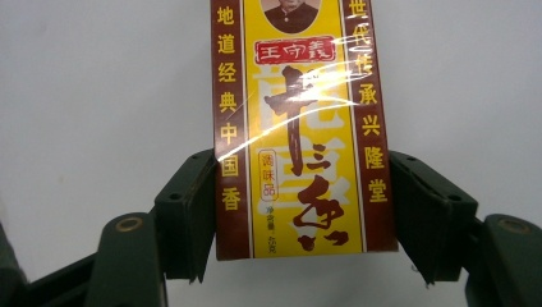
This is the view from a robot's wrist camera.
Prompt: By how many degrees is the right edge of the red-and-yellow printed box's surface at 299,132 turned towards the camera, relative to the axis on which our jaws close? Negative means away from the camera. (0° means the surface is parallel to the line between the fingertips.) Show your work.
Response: Normal (right, down, forward): (-0.05, -0.15, -0.99)
Line between the fingertips: (1.00, 0.00, 0.00)
Result: 3

